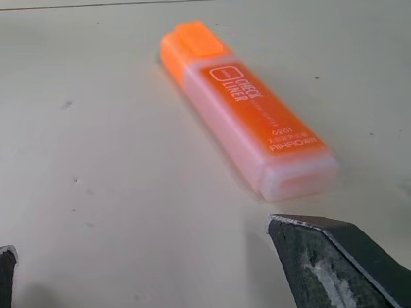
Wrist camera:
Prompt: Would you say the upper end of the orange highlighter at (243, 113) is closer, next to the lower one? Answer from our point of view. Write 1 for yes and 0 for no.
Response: 0

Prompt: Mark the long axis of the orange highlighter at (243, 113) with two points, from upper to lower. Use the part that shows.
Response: (170, 30) and (315, 198)

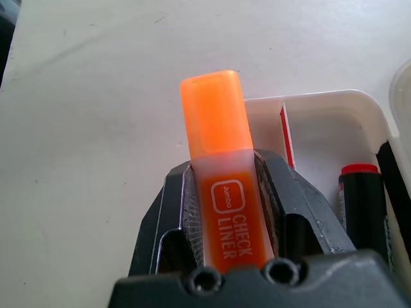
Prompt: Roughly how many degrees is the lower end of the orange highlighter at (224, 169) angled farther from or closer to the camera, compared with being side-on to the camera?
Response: closer to the camera by 7 degrees

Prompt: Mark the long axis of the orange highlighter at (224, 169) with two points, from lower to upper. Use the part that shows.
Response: (242, 270) and (207, 74)

